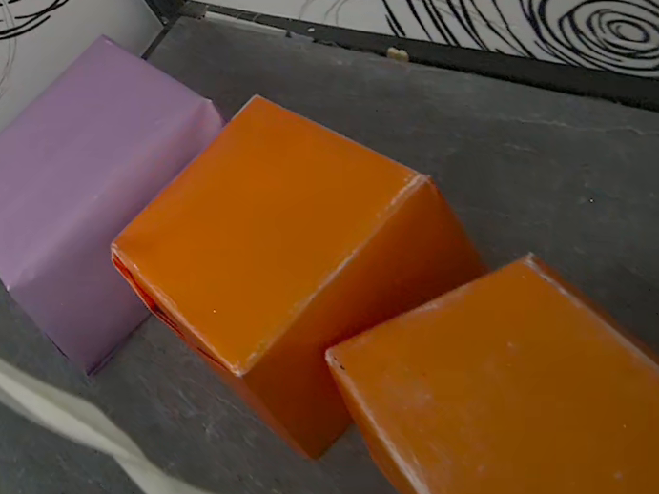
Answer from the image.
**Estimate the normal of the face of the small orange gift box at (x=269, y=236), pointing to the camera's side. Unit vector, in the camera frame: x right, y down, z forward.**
x=-0.31, y=-0.51, z=-0.80

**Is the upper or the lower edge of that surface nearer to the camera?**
The lower edge.

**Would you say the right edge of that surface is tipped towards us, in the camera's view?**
Yes.

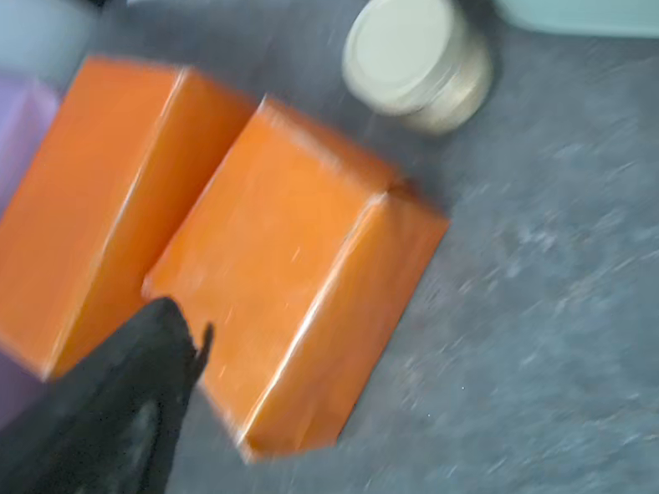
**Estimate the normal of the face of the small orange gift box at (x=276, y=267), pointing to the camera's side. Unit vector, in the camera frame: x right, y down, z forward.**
x=-0.62, y=-0.19, z=-0.76

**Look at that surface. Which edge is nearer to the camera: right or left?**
The right edge.

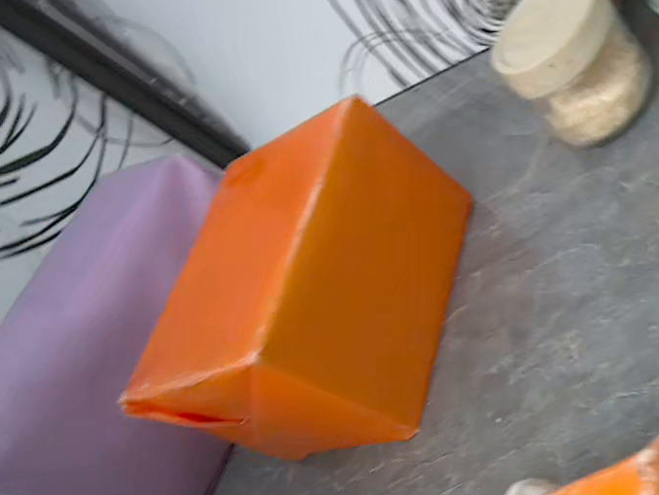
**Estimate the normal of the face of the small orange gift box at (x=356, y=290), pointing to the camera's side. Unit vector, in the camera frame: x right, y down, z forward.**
x=0.57, y=-0.24, z=-0.79

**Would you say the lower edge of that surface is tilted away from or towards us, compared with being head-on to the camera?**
Towards.

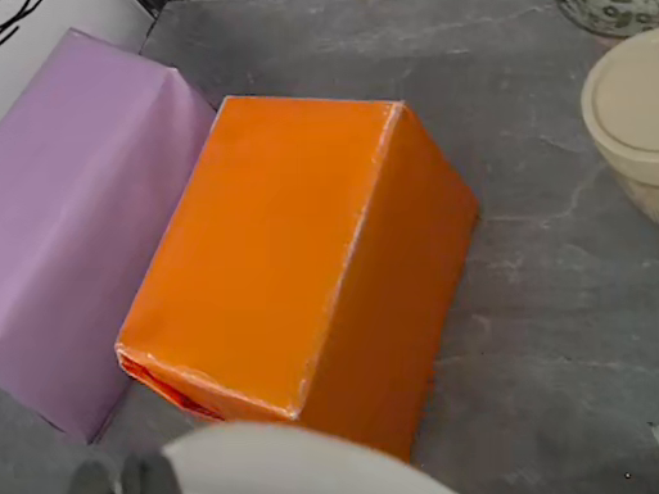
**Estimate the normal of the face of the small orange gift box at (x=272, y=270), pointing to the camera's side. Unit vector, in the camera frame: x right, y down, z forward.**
x=-0.47, y=-0.46, z=-0.75

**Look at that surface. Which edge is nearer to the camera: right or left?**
The right edge.

